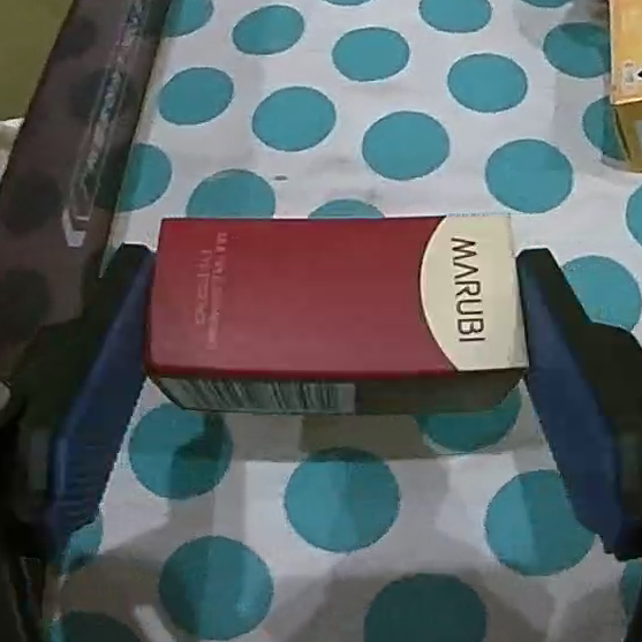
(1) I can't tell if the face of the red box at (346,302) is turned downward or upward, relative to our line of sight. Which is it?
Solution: up
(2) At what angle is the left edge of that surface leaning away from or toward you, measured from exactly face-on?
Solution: 0°
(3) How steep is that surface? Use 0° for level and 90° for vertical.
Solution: 10°
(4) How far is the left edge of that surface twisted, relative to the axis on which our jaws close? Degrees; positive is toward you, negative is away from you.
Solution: -2
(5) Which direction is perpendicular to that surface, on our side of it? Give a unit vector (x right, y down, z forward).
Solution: x=-0.03, y=-0.24, z=-0.97
